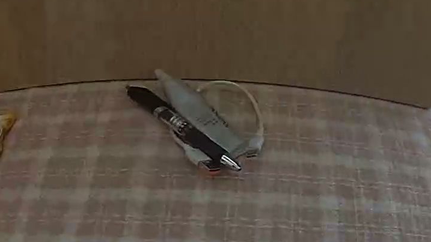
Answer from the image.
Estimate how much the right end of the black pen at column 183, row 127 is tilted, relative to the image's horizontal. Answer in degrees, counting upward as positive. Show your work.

Ends: right column 238, row 172; left column 129, row 84
Result: -39

